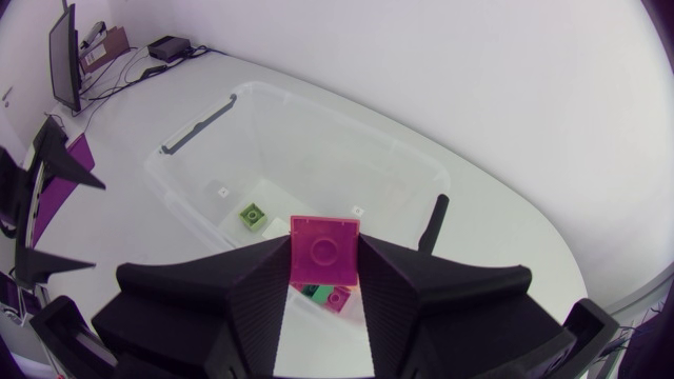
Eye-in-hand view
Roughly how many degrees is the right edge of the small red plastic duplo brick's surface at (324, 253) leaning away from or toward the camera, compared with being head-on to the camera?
4° toward
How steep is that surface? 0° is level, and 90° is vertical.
34°
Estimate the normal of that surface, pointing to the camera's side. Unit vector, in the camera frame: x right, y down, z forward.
[-0.02, -0.02, -1.00]
